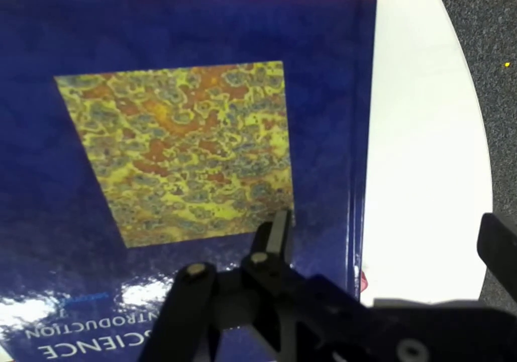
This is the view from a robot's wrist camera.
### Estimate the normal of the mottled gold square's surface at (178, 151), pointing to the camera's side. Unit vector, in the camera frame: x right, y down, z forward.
[0.03, 0.51, -0.86]

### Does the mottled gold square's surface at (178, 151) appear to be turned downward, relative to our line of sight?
Yes.

